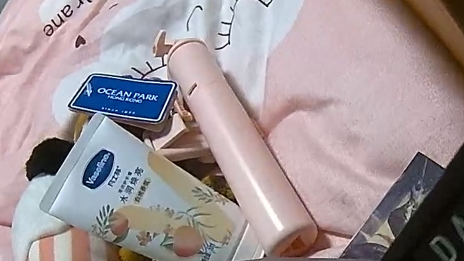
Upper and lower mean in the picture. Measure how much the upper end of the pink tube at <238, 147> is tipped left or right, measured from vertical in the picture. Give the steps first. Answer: Ends: upper <180, 39>; lower <298, 255>
Result: 29 degrees left
